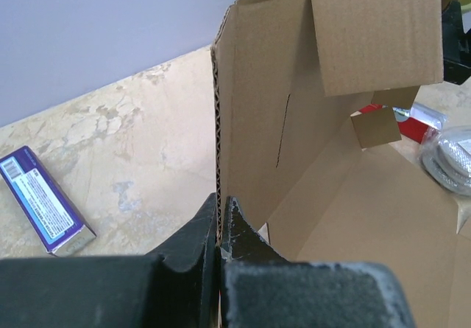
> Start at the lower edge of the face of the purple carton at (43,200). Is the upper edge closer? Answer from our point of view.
No.
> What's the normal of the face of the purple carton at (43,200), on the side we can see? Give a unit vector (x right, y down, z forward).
(0.02, -0.56, -0.83)
